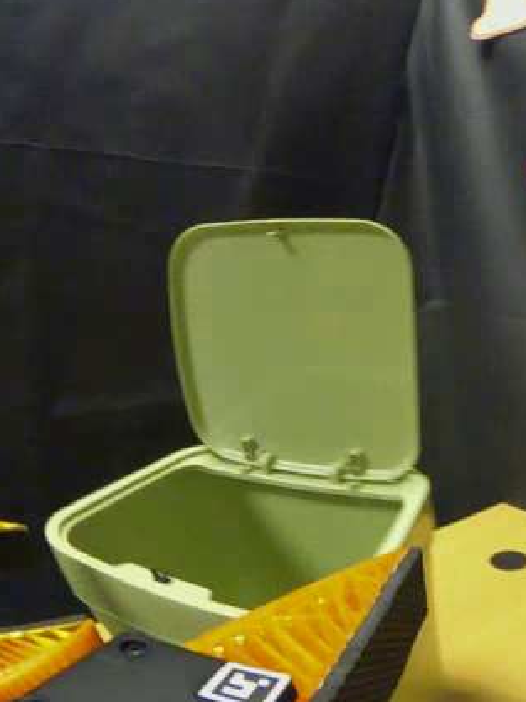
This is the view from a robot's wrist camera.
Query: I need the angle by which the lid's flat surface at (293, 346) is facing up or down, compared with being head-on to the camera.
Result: 16 deg down
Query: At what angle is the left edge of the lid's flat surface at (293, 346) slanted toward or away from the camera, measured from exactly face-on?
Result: 29 deg away
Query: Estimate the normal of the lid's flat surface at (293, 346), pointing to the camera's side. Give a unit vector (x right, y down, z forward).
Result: (-0.52, 0.26, -0.81)
